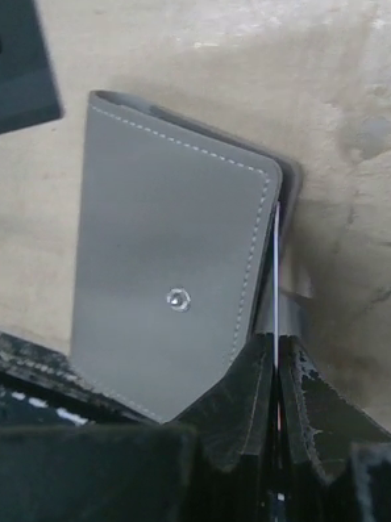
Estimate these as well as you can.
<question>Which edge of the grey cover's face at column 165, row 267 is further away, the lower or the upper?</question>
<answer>Lower</answer>
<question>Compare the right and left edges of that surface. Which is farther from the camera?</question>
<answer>Left</answer>
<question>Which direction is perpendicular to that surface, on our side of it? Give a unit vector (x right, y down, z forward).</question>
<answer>x=-0.62, y=0.20, z=-0.76</answer>
